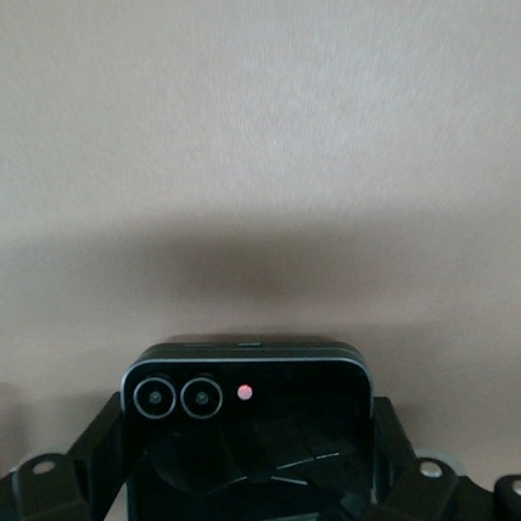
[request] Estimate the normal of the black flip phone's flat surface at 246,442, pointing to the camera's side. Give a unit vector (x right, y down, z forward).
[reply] [-0.05, 0.09, -0.99]
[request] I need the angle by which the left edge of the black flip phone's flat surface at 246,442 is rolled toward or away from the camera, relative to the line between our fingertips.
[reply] 0 degrees
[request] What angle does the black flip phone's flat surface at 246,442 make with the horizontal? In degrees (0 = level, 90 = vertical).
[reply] 4 degrees
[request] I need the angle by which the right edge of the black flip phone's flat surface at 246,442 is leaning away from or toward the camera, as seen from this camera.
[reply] toward by 5 degrees
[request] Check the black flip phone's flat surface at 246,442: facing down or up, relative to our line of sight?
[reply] down
